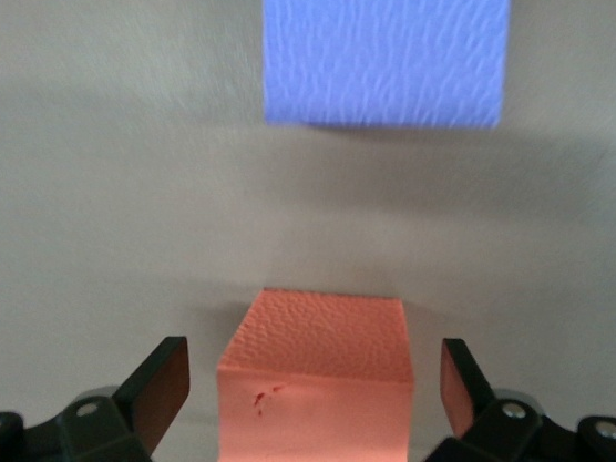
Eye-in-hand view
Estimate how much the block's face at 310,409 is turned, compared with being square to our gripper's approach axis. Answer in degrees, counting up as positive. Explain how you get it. Normal (right, down, forward): x=-0.12, y=0.24, z=-0.97
Fingers: x=0.08, y=-0.16, z=0.98
Result: -5
